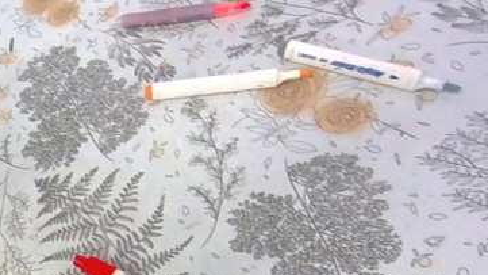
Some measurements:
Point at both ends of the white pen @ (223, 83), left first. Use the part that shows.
(145, 92) and (311, 73)
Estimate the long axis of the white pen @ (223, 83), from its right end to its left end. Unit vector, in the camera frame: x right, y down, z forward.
x=-0.98, y=0.00, z=0.19
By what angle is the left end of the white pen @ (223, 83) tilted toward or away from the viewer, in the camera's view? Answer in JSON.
{"direction": "away", "degrees": 13}
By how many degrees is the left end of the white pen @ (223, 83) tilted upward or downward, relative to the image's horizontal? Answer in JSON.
{"direction": "down", "degrees": 7}
